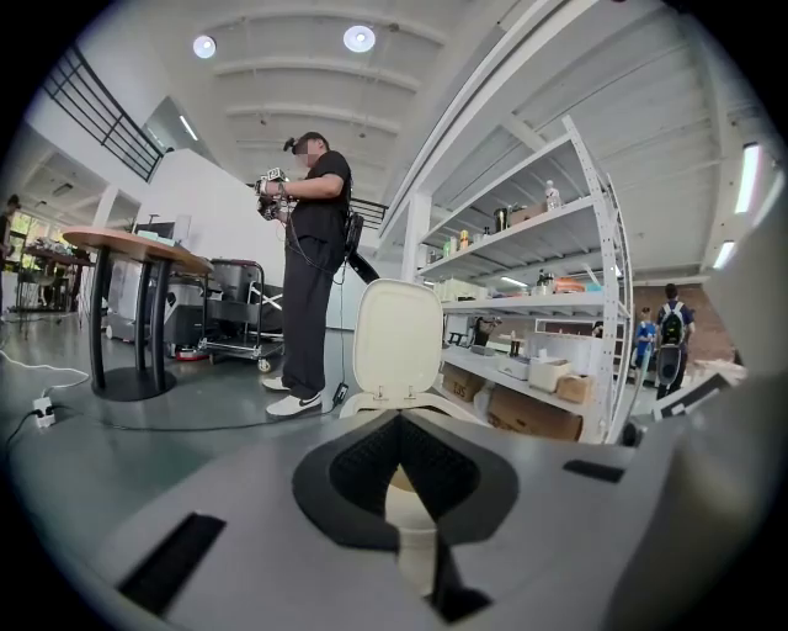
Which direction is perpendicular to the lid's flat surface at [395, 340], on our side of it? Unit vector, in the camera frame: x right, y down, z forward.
x=0.29, y=-0.09, z=-0.95
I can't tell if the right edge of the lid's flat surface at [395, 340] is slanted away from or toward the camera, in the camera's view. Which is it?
away
